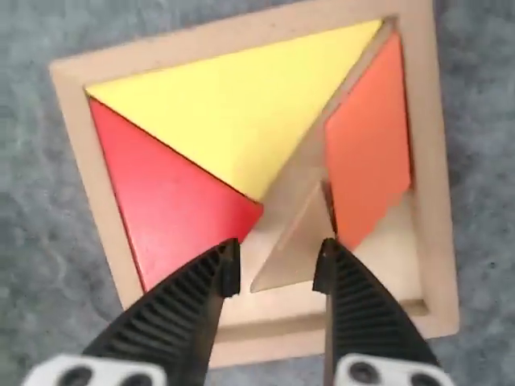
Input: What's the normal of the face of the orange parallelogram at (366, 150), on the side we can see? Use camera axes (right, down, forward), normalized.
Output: x=-0.09, y=0.21, z=-0.97
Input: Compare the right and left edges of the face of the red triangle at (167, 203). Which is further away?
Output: the left edge
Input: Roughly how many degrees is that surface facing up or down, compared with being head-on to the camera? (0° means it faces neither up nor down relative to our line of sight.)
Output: 14° down
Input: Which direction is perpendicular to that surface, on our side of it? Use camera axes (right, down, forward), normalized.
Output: x=-0.08, y=0.21, z=-0.97
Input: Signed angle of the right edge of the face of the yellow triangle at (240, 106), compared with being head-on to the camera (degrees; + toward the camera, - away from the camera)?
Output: 8
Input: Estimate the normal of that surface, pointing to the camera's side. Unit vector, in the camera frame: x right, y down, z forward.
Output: x=-0.09, y=0.19, z=-0.98
